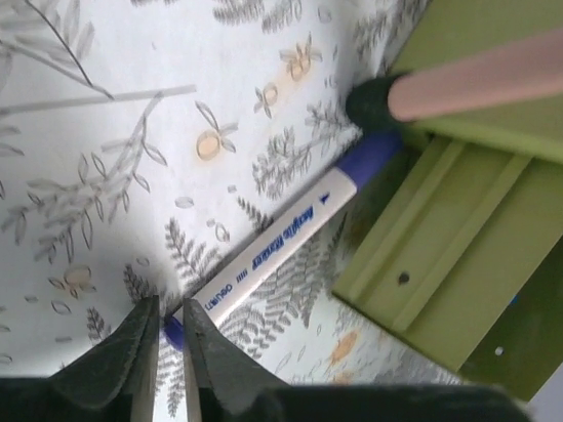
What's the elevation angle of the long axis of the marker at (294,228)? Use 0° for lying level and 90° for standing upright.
3 deg.
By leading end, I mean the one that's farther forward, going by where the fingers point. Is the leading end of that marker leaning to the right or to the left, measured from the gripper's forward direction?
Right.
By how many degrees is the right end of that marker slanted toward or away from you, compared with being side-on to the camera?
19 deg away.
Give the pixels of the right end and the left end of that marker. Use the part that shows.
(395,132) and (204,312)
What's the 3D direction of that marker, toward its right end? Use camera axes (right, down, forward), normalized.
[0.69, -0.65, 0.31]
